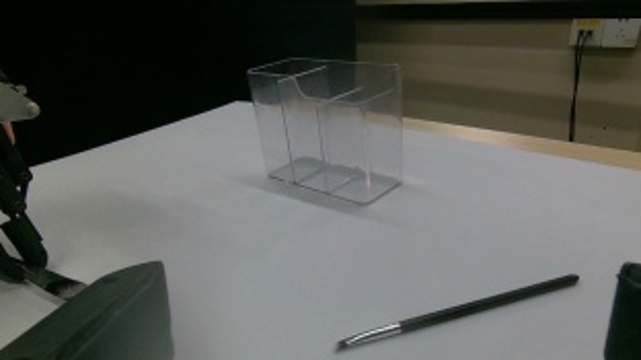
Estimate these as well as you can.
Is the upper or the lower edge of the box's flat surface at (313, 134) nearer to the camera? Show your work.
Normal (right, down, forward): [-0.67, 0.38, -0.64]
Result: upper
